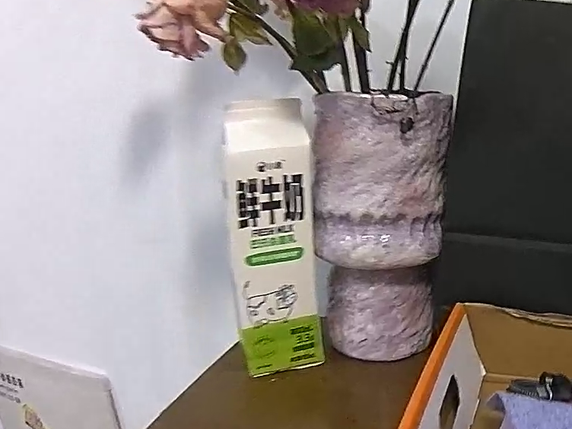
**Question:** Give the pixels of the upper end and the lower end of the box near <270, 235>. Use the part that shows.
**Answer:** <271, 99> and <280, 372>

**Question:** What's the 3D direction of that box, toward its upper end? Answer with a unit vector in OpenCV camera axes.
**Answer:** x=-0.03, y=-0.98, z=-0.17

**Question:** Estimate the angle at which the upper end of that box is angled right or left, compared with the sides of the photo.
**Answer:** left by 2 deg

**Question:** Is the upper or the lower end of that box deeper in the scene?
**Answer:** lower

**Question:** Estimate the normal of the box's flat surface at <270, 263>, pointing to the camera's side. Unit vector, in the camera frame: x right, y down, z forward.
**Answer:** x=0.17, y=0.19, z=-0.97

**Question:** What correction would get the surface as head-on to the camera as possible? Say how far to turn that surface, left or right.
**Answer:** turn it left by 9 deg

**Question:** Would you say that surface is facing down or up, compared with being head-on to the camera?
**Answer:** down

